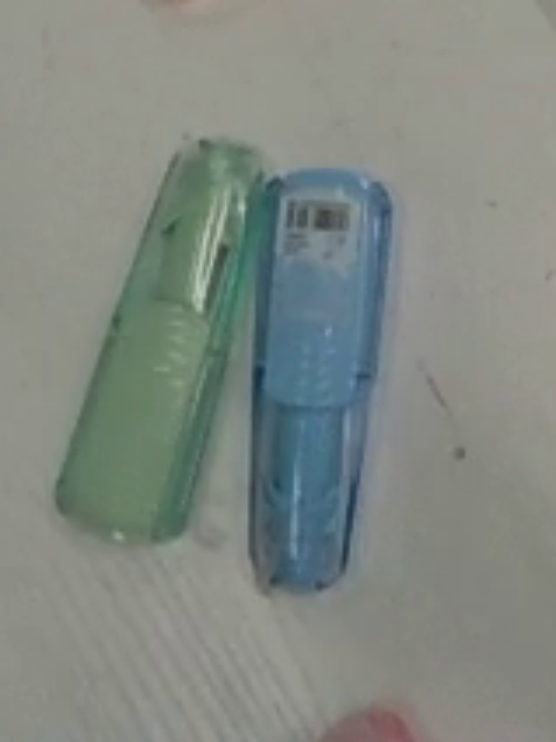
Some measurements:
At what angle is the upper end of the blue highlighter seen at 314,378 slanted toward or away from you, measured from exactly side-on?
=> 2° away
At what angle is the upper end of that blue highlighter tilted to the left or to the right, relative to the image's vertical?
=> 6° right
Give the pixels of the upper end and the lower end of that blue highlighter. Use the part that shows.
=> 336,170 and 291,590
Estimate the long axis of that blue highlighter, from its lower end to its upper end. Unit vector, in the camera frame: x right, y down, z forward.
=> [0.11, -0.99, 0.03]
